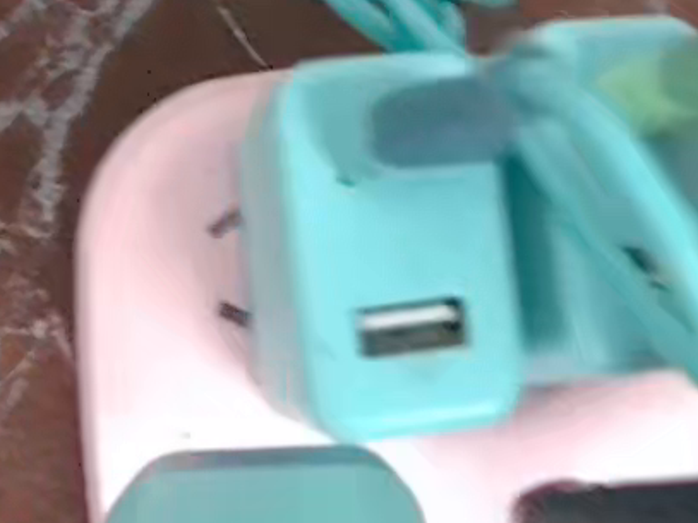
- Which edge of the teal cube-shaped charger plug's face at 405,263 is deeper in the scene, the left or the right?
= the right edge
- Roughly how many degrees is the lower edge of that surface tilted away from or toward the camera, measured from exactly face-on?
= toward the camera by 1°
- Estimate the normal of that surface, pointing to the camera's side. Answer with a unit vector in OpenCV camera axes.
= x=0.18, y=-0.02, z=-0.98
